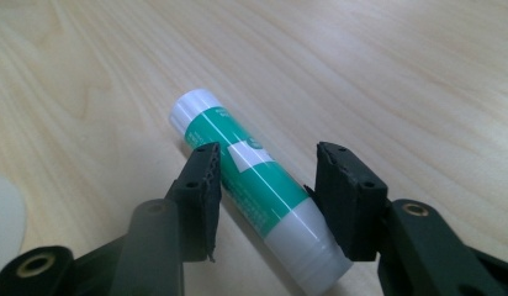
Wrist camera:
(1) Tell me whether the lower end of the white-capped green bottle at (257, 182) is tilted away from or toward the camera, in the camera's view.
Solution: toward
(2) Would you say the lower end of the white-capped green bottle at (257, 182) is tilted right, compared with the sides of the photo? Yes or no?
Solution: yes
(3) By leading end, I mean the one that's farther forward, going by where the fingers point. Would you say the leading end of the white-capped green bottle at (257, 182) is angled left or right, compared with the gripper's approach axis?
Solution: left
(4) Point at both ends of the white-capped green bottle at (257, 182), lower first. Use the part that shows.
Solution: (333, 284) and (188, 91)
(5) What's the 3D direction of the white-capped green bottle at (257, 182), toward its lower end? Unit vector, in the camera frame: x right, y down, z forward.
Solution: [0.58, 0.74, -0.33]
